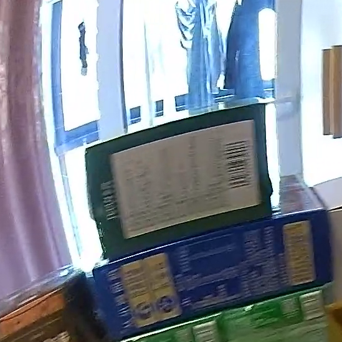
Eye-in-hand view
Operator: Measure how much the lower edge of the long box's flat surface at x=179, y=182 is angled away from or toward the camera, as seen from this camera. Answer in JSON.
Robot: {"direction": "away", "degrees": 11}
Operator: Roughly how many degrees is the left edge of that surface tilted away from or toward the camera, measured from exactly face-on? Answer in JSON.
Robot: {"direction": "away", "degrees": 5}
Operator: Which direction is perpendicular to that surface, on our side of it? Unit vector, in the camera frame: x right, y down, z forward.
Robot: (-0.11, 0.16, -0.98)
